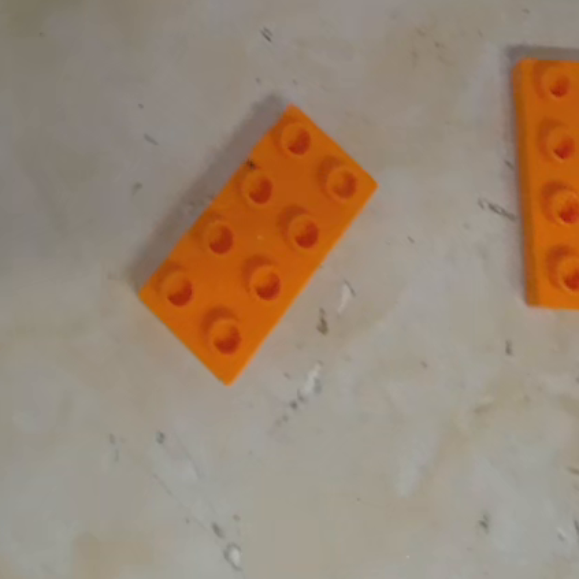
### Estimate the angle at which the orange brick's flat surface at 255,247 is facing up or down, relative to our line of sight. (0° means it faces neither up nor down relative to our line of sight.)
2 degrees up

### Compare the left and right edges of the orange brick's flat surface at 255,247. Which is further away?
right

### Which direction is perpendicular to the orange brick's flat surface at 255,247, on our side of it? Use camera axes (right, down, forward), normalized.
x=0.17, y=0.00, z=-0.98

